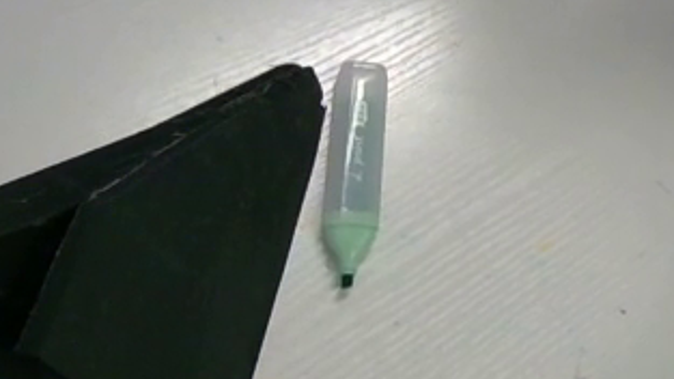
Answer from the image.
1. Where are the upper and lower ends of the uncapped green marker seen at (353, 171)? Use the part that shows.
(362, 61) and (344, 287)
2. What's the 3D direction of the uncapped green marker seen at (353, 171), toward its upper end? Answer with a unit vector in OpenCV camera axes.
(0.06, -0.94, 0.34)
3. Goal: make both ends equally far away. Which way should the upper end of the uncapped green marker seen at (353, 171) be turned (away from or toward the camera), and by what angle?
turn it 21 degrees toward the camera
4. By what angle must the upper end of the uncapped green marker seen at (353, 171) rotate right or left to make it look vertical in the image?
turn it 5 degrees left
